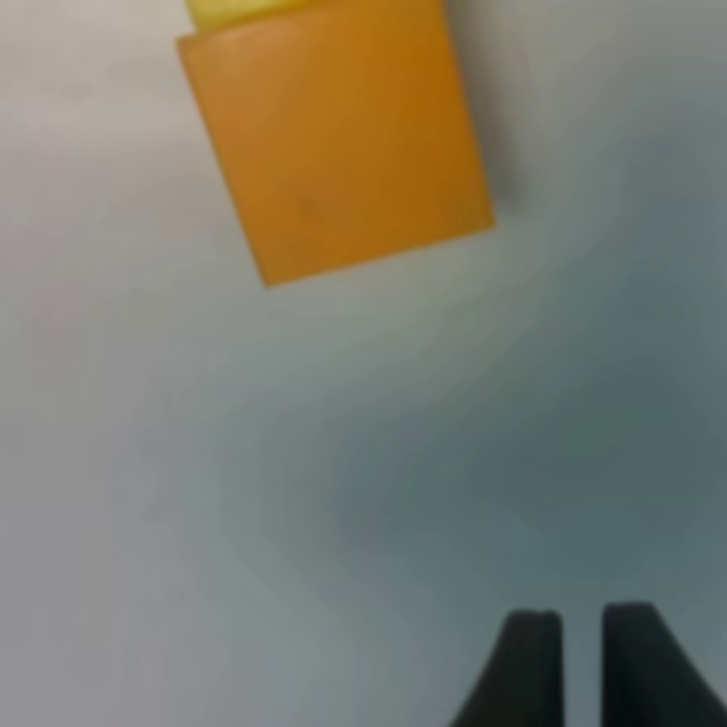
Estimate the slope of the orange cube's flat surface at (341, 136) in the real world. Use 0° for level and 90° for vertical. 5°
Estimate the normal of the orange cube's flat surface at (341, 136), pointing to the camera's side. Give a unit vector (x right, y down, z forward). x=0.03, y=0.34, z=-0.94
